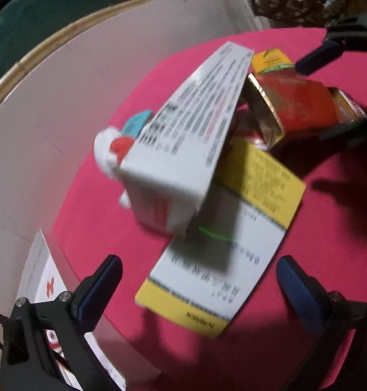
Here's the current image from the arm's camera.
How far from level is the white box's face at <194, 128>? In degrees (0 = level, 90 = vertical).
36°
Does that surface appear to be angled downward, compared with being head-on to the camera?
Nope
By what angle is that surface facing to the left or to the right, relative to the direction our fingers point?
To the right by 12°
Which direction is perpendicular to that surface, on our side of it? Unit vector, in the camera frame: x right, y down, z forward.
[0.10, -0.45, -0.89]
